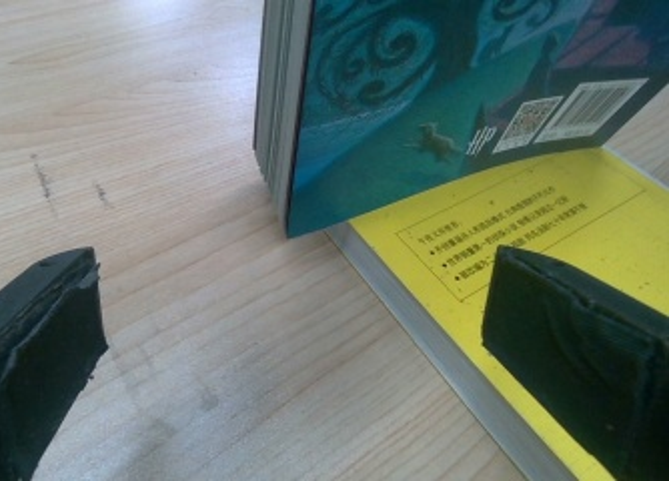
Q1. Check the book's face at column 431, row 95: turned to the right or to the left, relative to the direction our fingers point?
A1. To the right.

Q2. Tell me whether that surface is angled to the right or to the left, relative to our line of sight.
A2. To the right.

